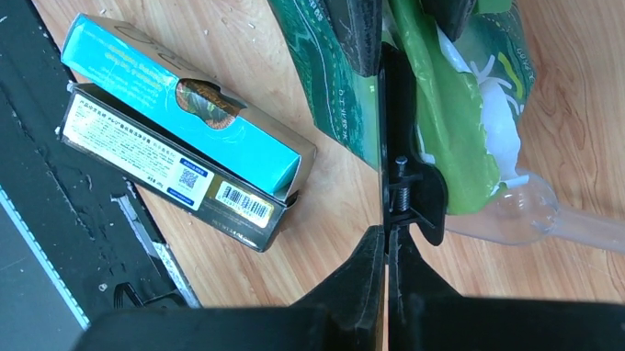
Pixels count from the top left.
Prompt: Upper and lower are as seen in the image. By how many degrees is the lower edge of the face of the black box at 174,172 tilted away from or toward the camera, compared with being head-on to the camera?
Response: Away by 15°

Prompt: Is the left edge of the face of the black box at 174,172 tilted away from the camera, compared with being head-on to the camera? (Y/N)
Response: Y

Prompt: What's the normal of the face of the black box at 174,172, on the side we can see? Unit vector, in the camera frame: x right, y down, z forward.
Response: (-0.24, 0.22, -0.94)

